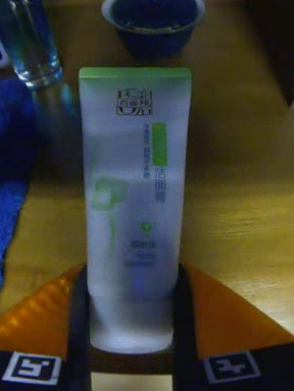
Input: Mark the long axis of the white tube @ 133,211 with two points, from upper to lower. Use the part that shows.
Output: 138,67 and 128,352
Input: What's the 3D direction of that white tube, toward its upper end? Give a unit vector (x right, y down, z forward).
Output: x=0.03, y=-0.98, z=-0.19
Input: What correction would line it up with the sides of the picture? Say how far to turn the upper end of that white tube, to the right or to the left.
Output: turn it left by 2°
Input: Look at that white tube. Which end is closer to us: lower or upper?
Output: upper
